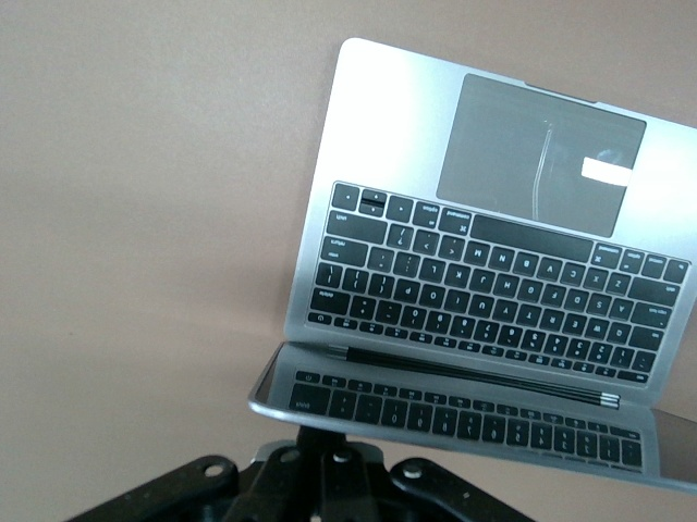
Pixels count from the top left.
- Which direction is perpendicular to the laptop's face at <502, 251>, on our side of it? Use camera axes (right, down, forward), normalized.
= (0.07, 0.17, -0.98)
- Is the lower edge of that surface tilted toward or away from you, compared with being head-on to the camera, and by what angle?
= 10 degrees away from me
